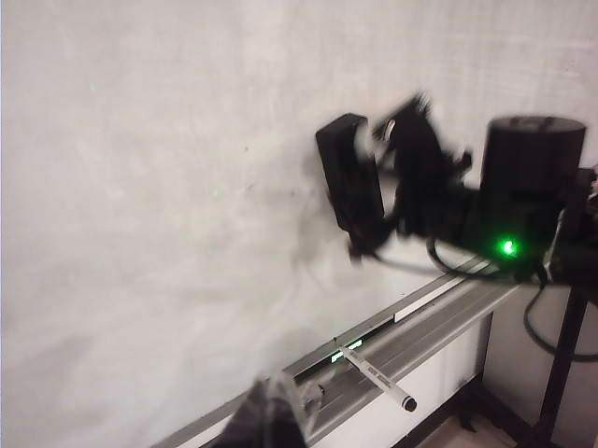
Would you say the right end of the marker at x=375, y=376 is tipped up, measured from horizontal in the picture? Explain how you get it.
Ends: right x=415, y=408; left x=338, y=345
Result: Nope.
